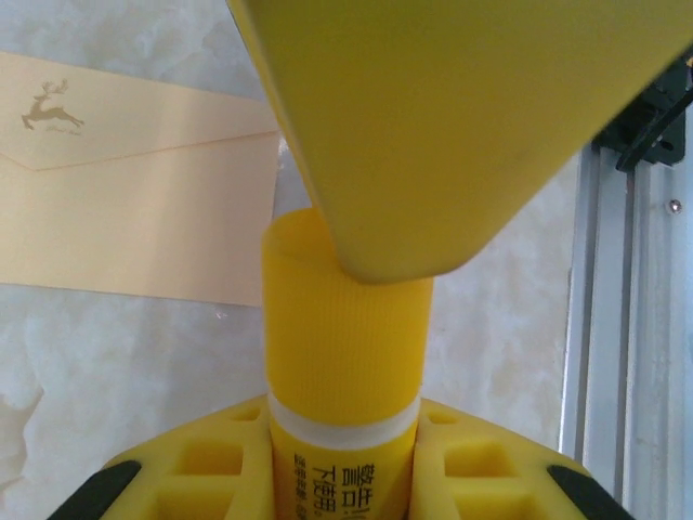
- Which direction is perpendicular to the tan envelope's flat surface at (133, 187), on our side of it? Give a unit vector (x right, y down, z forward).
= (0.27, -0.17, -0.95)
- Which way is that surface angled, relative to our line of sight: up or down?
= Up
